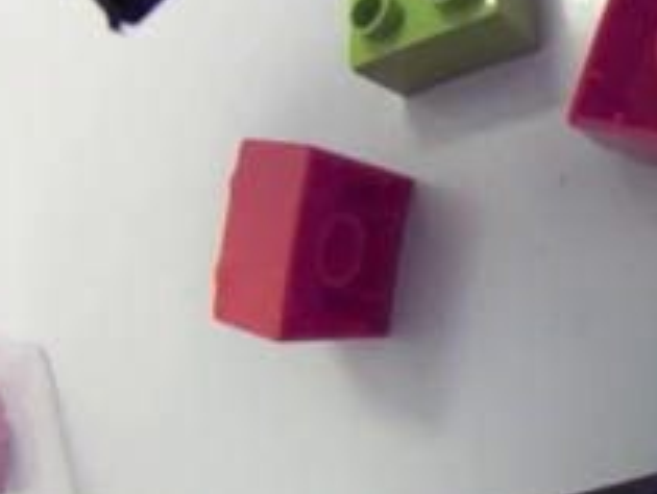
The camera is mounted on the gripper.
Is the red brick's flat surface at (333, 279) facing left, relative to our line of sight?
No.
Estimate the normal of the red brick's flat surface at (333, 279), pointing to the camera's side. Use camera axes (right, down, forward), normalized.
[0.73, 0.15, -0.67]
